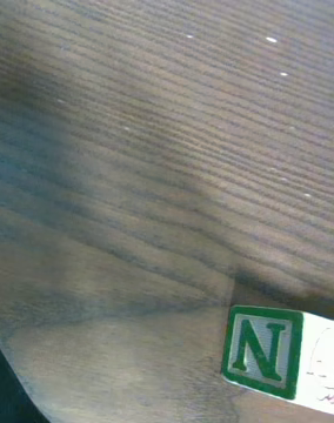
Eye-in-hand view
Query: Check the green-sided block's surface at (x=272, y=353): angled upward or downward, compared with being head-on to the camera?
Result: up
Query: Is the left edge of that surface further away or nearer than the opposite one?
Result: further away
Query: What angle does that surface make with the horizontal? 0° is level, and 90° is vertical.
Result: 90 degrees
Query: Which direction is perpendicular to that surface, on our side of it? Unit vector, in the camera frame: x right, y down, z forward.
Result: [-0.78, -0.28, -0.56]
